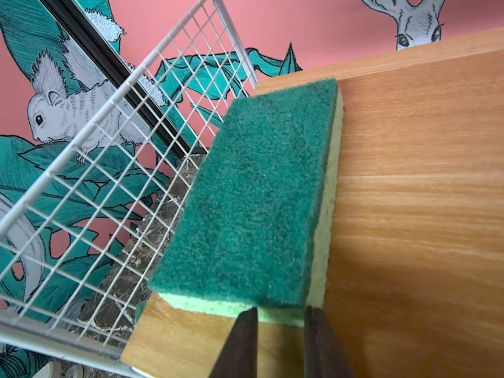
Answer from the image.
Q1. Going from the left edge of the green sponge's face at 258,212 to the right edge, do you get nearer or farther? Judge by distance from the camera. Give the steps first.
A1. Normal (right, down, forward): (-0.42, -0.57, -0.70)
Result: Nearer

